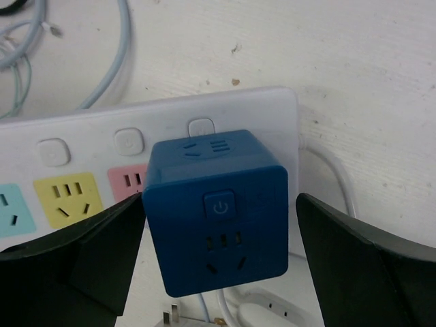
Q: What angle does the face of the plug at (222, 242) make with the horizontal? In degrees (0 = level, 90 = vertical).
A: 29°
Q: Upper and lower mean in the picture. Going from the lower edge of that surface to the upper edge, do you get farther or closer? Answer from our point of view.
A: closer
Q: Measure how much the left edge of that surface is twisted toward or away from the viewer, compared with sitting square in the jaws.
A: toward the viewer by 7°
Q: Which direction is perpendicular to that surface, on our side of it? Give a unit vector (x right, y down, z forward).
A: (0.11, 0.29, -0.95)
